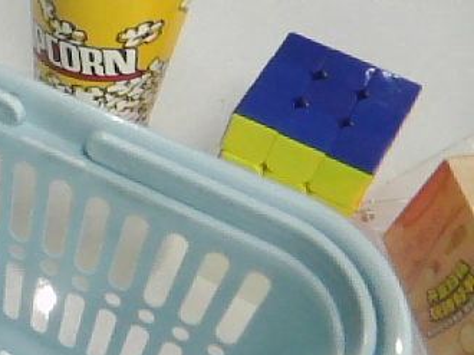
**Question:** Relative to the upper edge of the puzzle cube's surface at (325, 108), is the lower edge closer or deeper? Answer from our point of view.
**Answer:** closer

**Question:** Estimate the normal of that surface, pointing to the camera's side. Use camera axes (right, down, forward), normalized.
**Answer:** [0.30, -0.61, -0.73]

